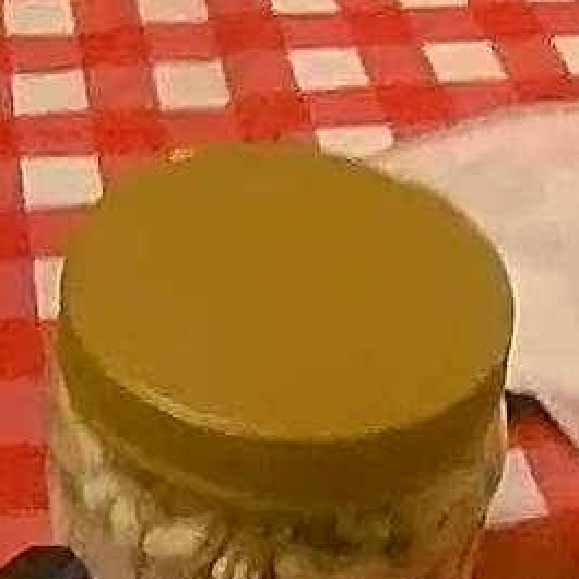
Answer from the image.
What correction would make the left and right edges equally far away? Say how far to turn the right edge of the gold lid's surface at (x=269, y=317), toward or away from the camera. Turn it toward the camera by 7 degrees.
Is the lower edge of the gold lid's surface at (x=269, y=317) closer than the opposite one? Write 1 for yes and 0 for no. 1
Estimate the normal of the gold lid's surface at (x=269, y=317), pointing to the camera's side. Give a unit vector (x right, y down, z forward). [0.08, -0.75, -0.65]
